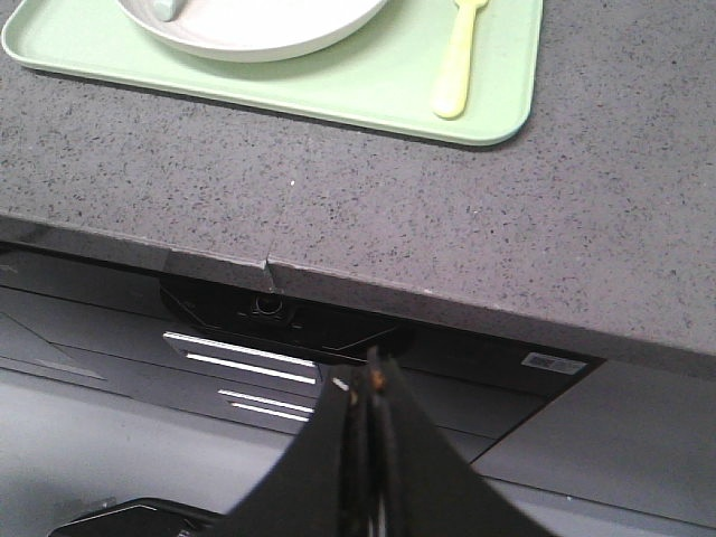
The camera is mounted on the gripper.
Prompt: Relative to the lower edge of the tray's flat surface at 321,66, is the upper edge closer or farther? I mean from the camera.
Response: Farther

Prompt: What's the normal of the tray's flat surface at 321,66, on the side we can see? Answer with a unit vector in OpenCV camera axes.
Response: x=-0.01, y=-0.44, z=-0.90

